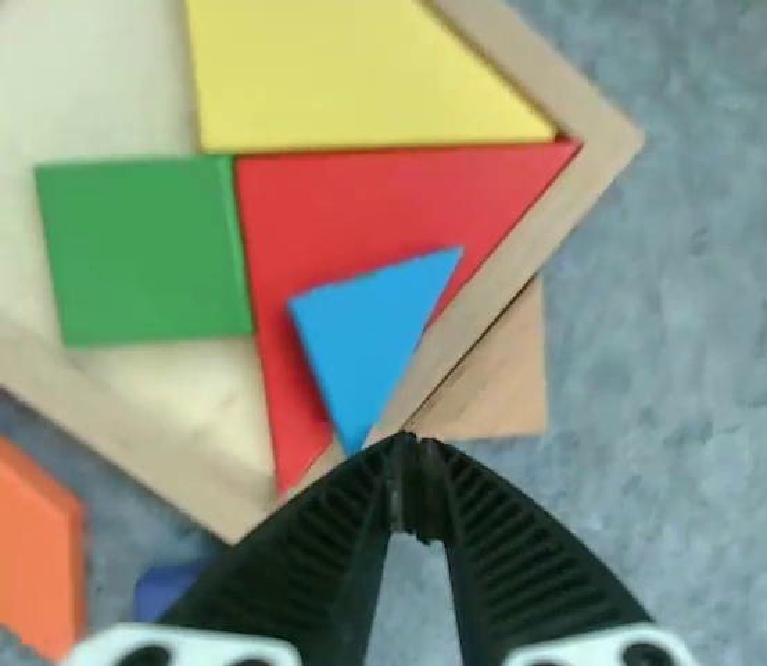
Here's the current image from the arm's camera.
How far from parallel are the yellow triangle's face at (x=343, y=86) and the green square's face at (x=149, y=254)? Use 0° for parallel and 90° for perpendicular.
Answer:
1 degree
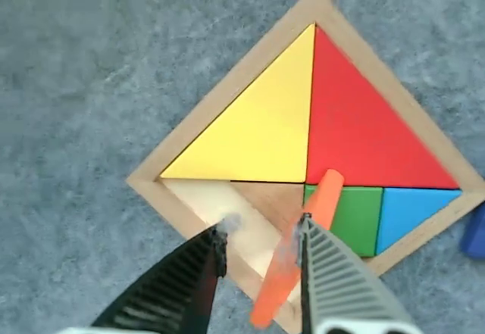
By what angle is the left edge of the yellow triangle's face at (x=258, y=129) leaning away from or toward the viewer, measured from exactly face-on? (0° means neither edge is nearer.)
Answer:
away from the viewer by 2 degrees
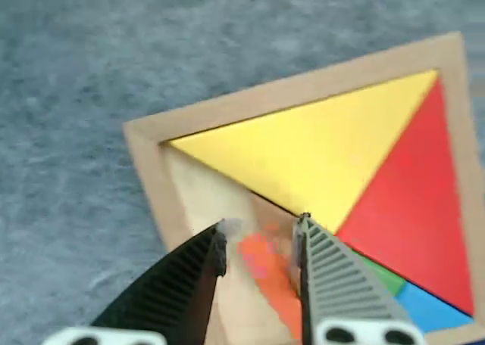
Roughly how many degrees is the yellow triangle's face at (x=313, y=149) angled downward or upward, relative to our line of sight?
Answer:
downward by 8 degrees
